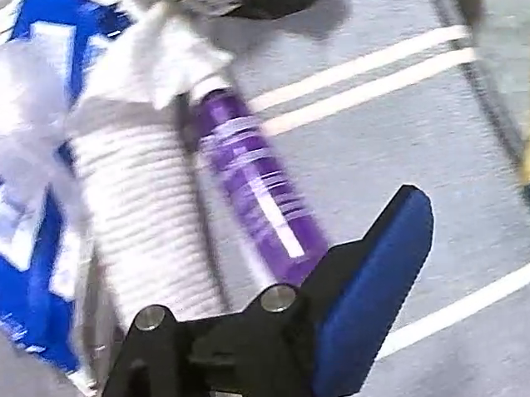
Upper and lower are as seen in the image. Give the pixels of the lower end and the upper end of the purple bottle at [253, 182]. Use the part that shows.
[311, 275] and [205, 83]
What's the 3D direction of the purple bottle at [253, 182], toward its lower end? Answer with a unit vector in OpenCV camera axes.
(0.48, 0.80, -0.37)
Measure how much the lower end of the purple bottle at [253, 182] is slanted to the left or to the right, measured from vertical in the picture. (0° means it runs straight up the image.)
29 degrees to the right
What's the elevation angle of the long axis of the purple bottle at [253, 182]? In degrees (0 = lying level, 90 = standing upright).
0 degrees
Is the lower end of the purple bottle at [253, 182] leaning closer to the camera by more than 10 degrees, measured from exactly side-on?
yes
